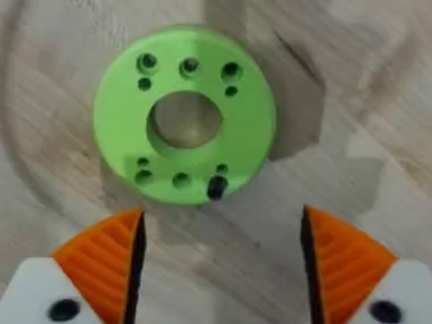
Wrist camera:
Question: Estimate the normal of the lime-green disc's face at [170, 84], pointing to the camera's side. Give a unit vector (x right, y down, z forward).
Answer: [0.04, 0.43, -0.90]

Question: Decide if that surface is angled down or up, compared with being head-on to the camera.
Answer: Down

